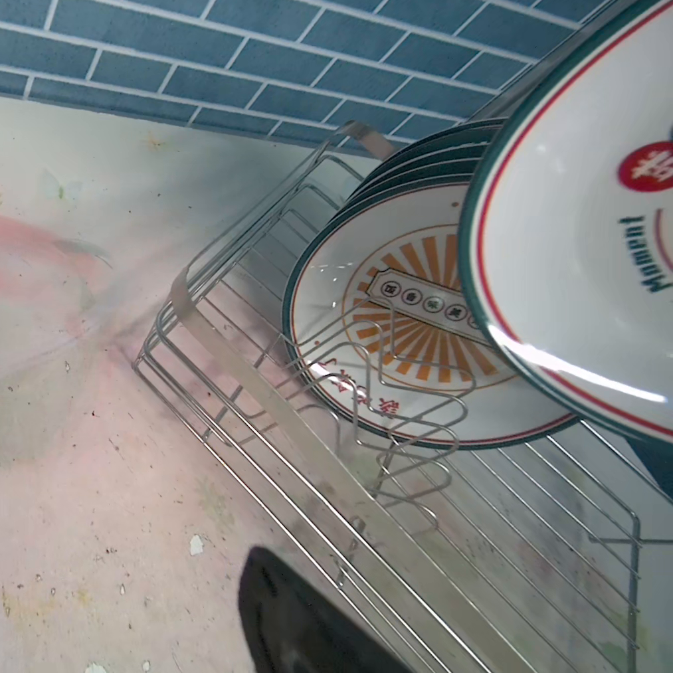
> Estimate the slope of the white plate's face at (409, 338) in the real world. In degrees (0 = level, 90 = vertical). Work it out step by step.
Normal (right, down, forward): [0.06, 0.34, -0.94]
Up: [0.70, -0.46, -0.55]
Result: 66°.
